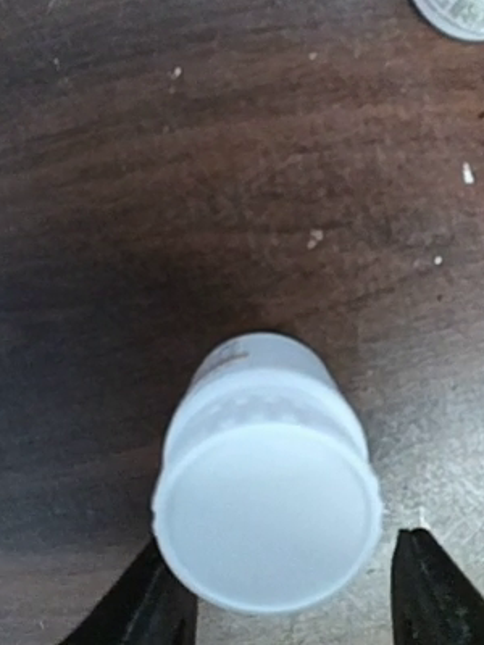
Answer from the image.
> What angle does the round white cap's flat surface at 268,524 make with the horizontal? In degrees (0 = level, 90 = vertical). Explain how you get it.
Normal (right, down, forward): x=-0.02, y=0.10, z=-0.99
Up: x=-0.04, y=0.11, z=-0.99
Result: 1 degree.
